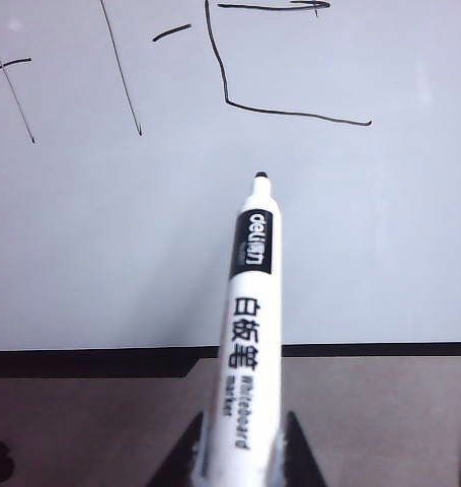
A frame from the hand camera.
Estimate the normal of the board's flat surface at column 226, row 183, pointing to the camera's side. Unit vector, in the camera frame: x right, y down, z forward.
[-0.27, 0.56, -0.78]
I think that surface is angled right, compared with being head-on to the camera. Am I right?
No
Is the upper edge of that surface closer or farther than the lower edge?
Closer
